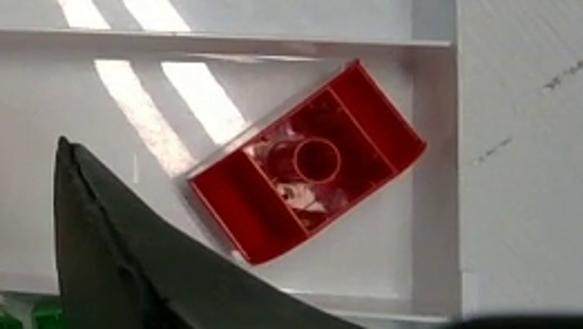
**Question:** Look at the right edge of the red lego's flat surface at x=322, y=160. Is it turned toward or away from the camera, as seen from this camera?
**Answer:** away

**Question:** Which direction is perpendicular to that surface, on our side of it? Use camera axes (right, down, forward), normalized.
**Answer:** (0.12, -0.01, -0.99)

